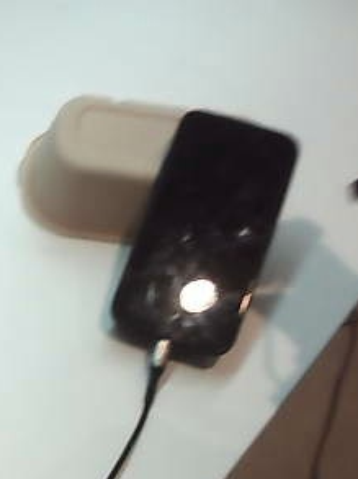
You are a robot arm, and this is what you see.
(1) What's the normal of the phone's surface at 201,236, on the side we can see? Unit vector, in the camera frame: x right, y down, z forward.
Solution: x=0.25, y=-0.36, z=-0.90
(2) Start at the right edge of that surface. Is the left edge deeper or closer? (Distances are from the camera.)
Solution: Closer
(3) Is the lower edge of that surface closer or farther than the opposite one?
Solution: Closer
